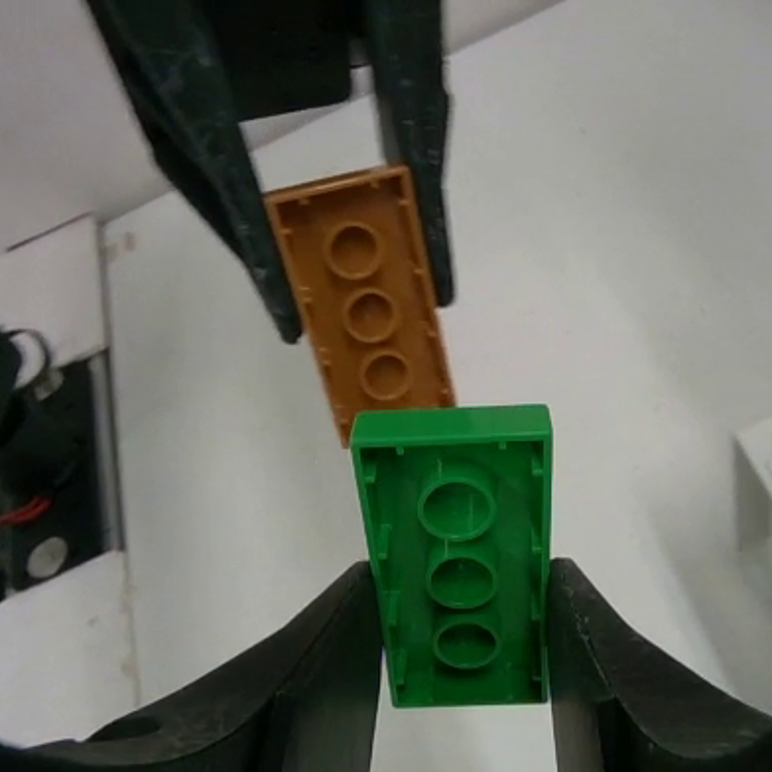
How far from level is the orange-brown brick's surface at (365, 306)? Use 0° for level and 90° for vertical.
64°

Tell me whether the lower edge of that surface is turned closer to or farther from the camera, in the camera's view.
farther from the camera

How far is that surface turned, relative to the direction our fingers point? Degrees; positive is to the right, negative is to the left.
16

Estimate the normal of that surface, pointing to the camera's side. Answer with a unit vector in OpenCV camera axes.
(0.13, 0.34, -0.93)

